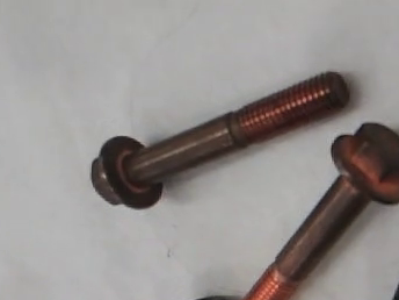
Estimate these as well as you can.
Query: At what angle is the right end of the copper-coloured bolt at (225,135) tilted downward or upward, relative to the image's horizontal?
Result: Up by 23 degrees.
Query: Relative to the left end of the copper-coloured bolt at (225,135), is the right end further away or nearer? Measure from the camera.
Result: Nearer.
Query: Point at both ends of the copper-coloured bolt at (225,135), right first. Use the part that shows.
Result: (346,84) and (95,189)
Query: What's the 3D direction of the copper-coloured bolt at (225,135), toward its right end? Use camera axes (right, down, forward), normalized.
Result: [0.72, -0.32, -0.61]
